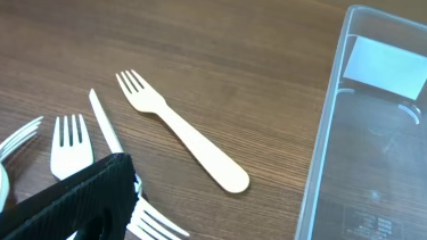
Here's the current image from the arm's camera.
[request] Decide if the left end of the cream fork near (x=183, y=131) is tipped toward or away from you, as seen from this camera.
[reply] Away from me.
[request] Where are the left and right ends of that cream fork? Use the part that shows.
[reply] (x=118, y=72) and (x=246, y=187)
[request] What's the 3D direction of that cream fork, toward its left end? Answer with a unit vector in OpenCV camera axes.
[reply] (-0.66, -0.56, 0.50)
